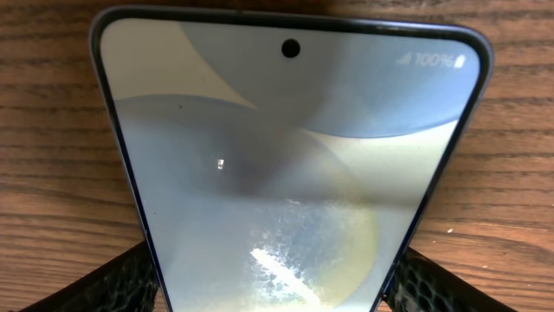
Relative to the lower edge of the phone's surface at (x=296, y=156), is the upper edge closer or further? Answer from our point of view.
closer
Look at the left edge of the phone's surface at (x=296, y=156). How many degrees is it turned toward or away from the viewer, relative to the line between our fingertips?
0 degrees
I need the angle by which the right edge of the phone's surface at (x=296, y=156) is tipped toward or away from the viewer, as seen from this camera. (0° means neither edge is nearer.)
4 degrees away from the viewer
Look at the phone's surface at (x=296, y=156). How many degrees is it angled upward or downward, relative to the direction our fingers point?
4 degrees downward
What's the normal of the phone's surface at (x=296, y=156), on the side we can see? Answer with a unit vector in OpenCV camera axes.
x=0.00, y=0.50, z=-0.87
